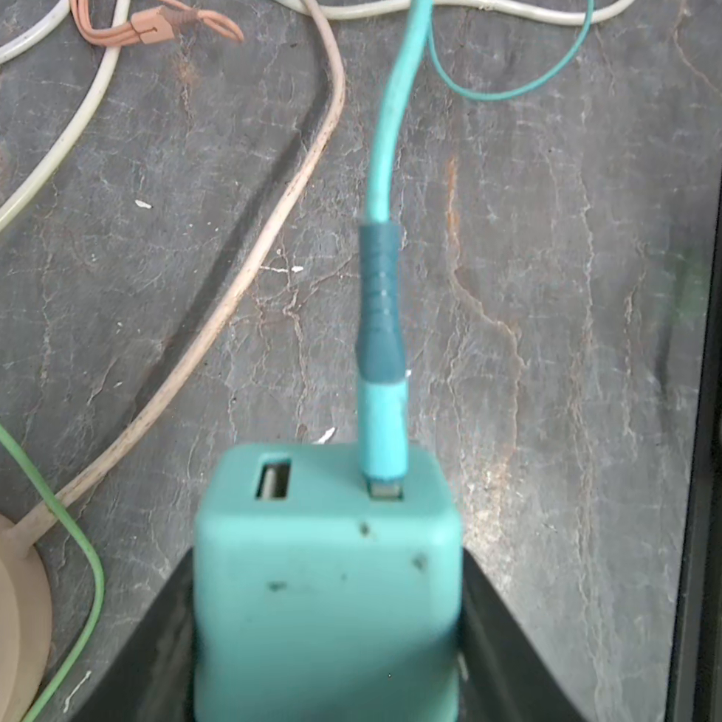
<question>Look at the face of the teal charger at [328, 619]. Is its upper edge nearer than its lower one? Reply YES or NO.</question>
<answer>YES</answer>
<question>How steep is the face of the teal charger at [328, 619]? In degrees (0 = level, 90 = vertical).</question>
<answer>28 degrees</answer>
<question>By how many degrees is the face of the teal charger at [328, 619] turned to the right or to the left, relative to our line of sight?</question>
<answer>To the right by 1 degree</answer>
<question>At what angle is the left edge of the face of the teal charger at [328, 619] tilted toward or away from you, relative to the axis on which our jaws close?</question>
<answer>0 degrees</answer>
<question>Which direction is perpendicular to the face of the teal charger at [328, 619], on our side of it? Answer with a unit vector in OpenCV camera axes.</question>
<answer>x=0.07, y=0.29, z=-0.96</answer>
